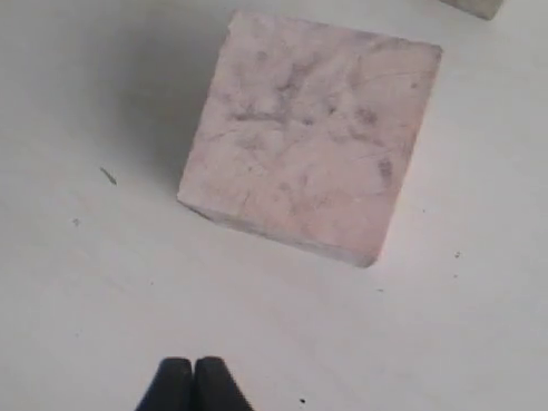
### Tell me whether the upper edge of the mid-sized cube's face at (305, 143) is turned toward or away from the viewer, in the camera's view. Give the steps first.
Normal (right, down, forward): x=-0.12, y=-0.14, z=-0.98
Result: Away.

